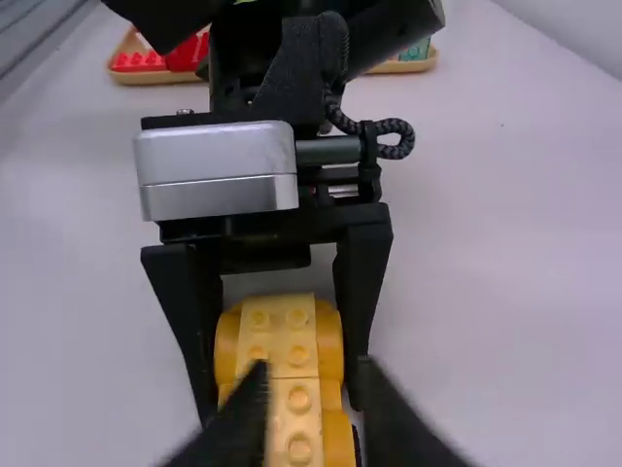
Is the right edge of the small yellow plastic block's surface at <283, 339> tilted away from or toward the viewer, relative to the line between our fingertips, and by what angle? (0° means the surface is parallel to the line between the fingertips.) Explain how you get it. Normal (right, down, forward): x=-0.02, y=-0.69, z=-0.73
Line between the fingertips: x=1.00, y=-0.01, z=-0.01
Result: 0°
